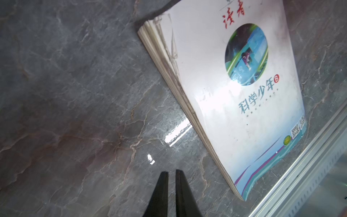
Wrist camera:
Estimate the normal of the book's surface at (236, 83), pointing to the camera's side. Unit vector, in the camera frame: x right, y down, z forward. x=0.33, y=0.20, z=-0.92
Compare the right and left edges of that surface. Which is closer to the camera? Left.
